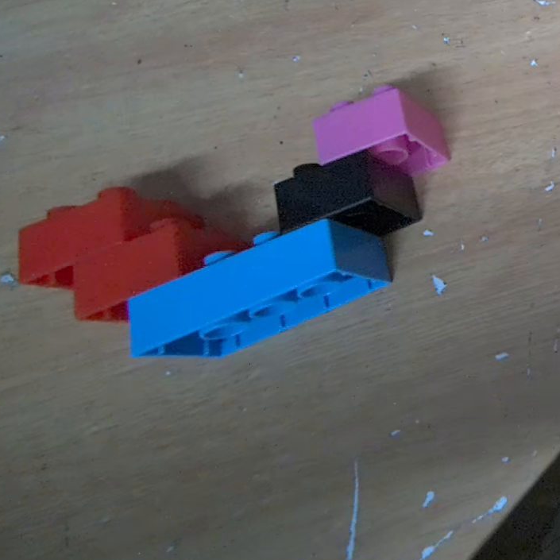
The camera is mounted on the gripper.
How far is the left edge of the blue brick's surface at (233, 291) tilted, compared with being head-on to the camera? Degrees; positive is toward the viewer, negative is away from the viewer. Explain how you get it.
Normal (right, down, forward): (-0.61, -0.14, -0.78)
Result: -40
